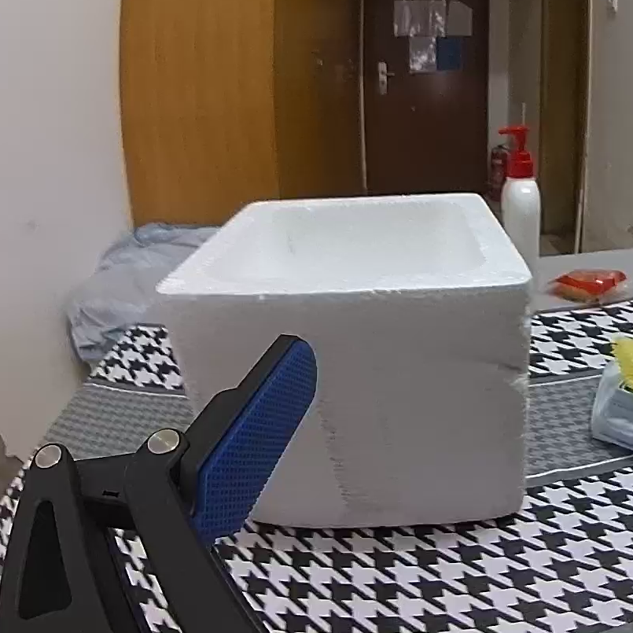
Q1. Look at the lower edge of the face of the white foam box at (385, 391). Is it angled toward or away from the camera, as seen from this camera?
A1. Away from the camera.

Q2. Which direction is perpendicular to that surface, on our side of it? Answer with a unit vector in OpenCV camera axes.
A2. (-0.16, 0.46, -0.88)

